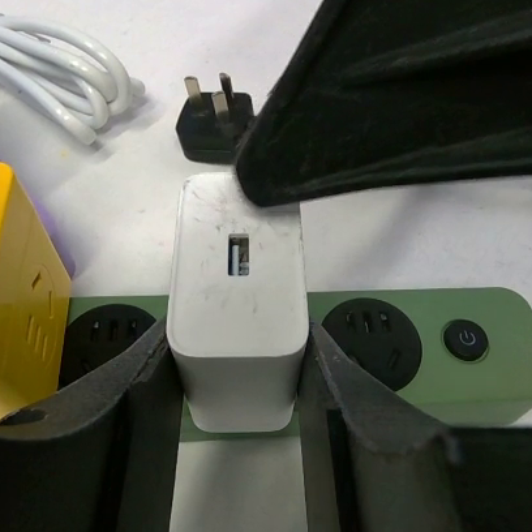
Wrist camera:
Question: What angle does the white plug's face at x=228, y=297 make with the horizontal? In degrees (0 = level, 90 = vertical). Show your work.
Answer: Normal (right, down, forward): x=0.04, y=-0.56, z=-0.83
Up: x=0.07, y=-0.54, z=-0.84
Result: 2 degrees

